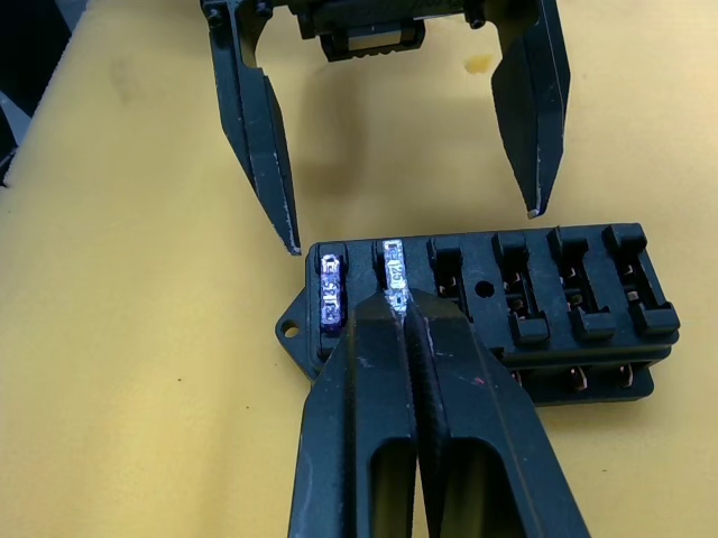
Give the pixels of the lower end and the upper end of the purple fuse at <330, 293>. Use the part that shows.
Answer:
<331, 332> and <329, 254>
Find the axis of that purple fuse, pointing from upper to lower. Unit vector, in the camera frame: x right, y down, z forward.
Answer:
(0.06, 0.88, -0.47)
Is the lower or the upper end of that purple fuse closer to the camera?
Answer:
Lower
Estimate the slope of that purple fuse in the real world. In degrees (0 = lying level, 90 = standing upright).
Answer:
2°
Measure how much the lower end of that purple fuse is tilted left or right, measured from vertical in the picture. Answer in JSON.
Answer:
{"direction": "right", "degrees": 2}
